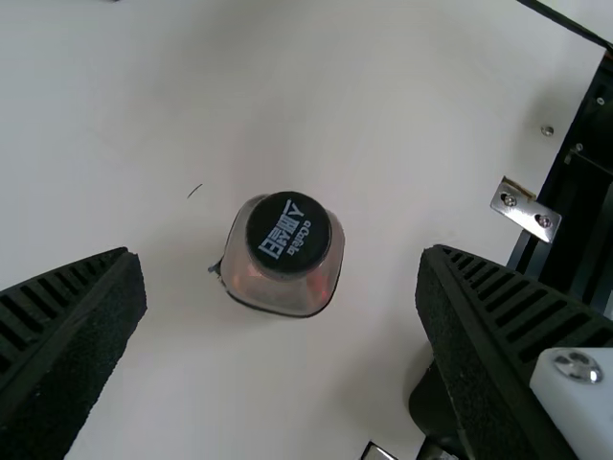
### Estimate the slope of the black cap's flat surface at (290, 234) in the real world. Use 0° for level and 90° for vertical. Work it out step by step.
Normal (right, down, forward): (0.06, -0.25, -0.97)
Up: (0.11, -0.24, -0.96)
Result: 3 degrees

